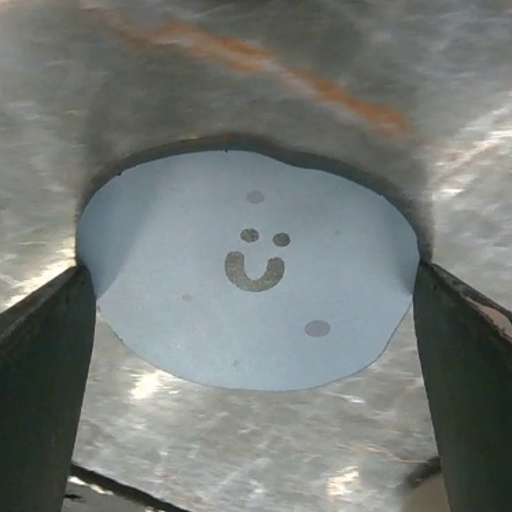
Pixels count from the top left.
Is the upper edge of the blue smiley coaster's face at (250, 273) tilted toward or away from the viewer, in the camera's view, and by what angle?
toward the viewer by 43 deg
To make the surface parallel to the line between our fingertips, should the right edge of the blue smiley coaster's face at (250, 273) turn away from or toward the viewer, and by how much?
turn it away from the viewer by 1 deg
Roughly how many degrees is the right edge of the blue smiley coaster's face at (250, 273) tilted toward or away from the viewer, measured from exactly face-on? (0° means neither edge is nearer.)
toward the viewer by 2 deg
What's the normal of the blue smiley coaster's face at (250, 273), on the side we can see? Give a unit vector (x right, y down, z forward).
(-0.02, 0.66, -0.75)
